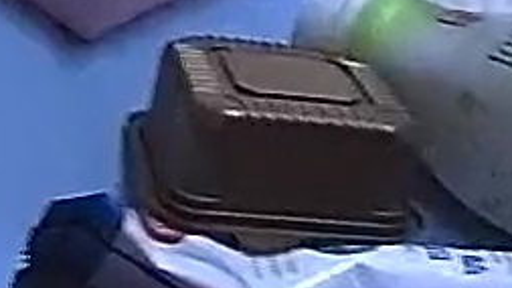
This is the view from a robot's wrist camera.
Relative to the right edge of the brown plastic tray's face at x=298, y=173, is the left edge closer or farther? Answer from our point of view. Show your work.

Normal (right, down, forward): x=0.19, y=0.18, z=-0.97
Result: Closer.

